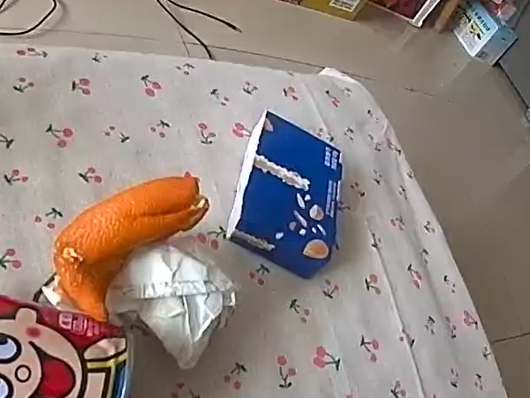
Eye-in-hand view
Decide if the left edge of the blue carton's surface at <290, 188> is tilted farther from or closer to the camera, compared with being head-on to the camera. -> Closer to the camera
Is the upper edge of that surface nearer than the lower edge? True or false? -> False
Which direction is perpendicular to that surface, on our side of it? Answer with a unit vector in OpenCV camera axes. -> [0.47, -0.54, -0.70]
